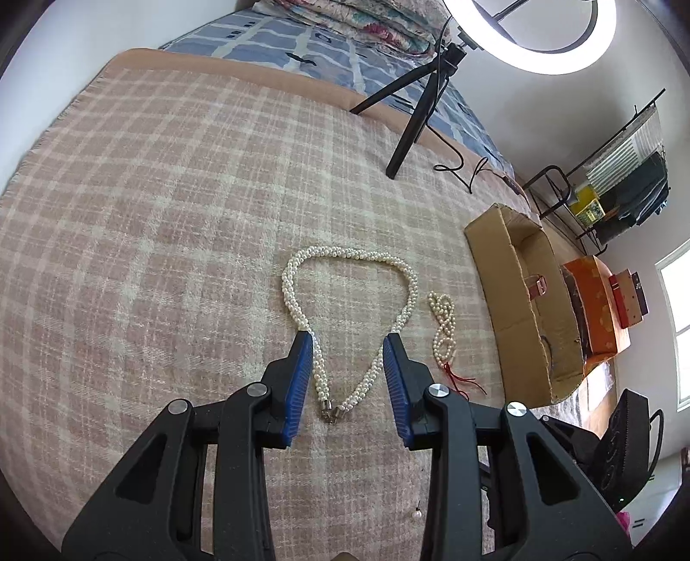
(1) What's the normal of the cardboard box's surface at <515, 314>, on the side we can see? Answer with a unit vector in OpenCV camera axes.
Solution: x=-0.94, y=-0.03, z=-0.35
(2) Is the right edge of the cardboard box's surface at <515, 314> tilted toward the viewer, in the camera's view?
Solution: yes
